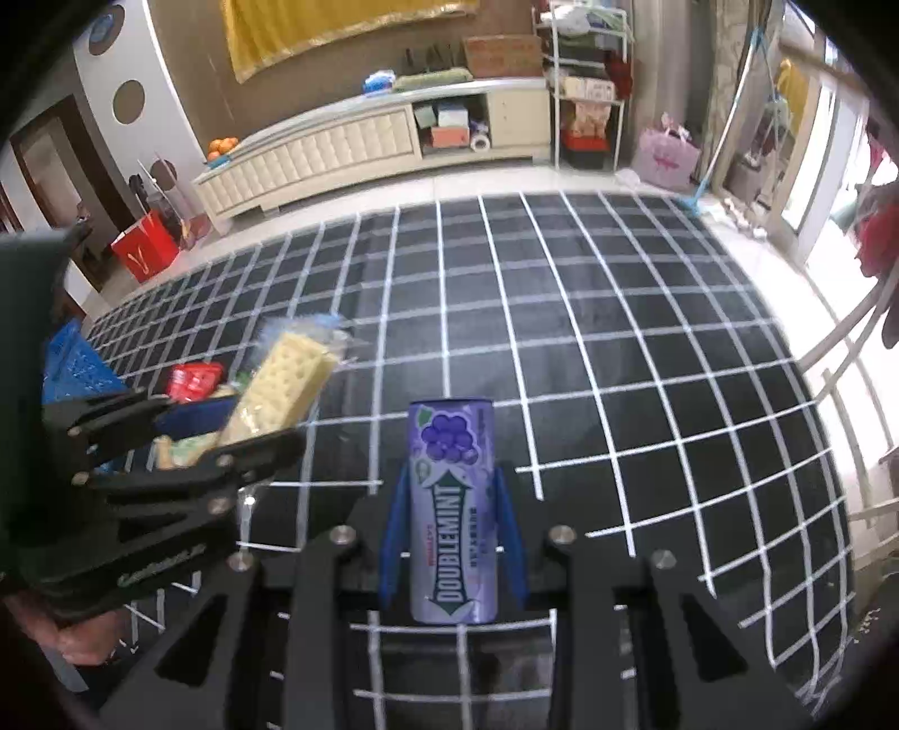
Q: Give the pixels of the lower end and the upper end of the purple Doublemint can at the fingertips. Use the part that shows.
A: <451, 623> and <452, 399>
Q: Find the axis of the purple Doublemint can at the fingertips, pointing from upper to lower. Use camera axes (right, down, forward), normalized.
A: [0.00, 0.95, -0.31]
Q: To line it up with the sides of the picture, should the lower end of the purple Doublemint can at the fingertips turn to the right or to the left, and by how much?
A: 0 degrees
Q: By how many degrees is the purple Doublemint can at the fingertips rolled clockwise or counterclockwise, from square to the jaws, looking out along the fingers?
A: 0 degrees
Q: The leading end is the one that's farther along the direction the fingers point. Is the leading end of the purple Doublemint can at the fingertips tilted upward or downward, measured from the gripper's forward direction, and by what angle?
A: Upward by 60 degrees
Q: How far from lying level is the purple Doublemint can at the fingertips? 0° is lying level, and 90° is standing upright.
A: 17 degrees
